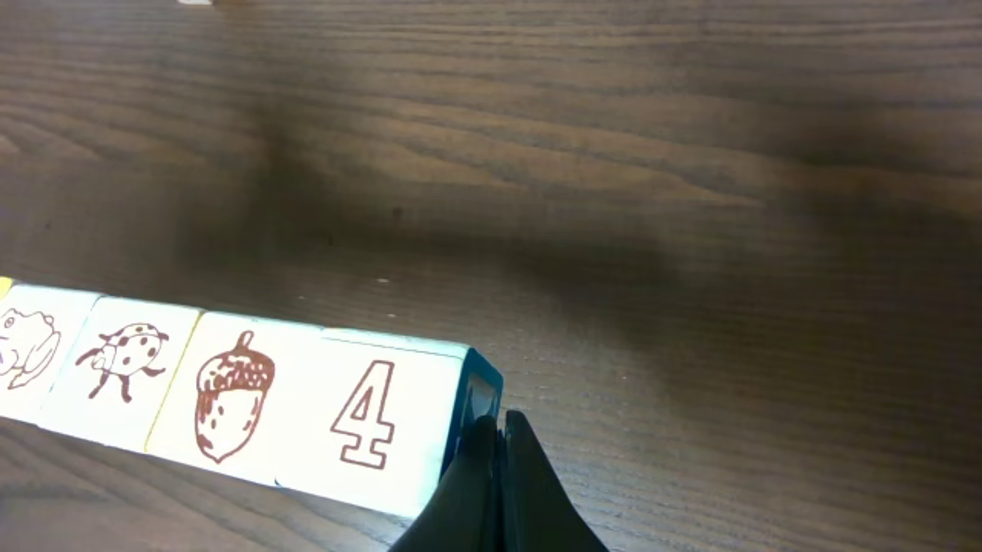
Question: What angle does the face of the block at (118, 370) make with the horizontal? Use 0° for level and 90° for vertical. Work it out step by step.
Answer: Normal (right, down, forward): (-0.23, -0.36, -0.90)
Up: (-0.24, -0.25, -0.94)
Result: 7 degrees.

